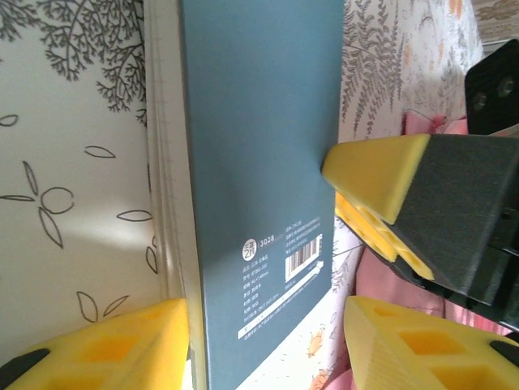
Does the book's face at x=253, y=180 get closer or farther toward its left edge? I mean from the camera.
closer
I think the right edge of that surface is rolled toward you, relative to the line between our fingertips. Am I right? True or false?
false
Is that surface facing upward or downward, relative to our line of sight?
down
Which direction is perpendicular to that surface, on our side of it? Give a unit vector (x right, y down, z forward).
(0.79, 0.16, -0.59)
